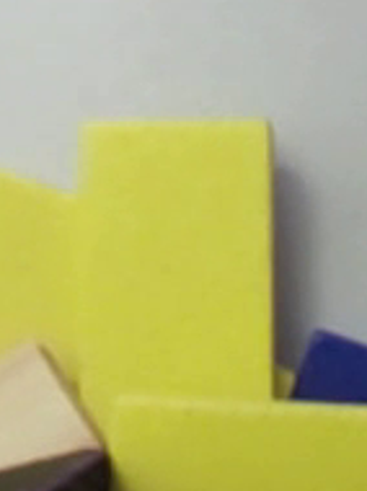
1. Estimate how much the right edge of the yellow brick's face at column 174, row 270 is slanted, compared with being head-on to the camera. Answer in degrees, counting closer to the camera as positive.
8
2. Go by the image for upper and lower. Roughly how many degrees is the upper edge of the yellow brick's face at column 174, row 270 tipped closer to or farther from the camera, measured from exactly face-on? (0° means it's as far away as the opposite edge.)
2° farther from the camera.
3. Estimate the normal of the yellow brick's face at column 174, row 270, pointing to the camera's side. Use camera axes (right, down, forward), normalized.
x=-0.13, y=-0.05, z=-0.99
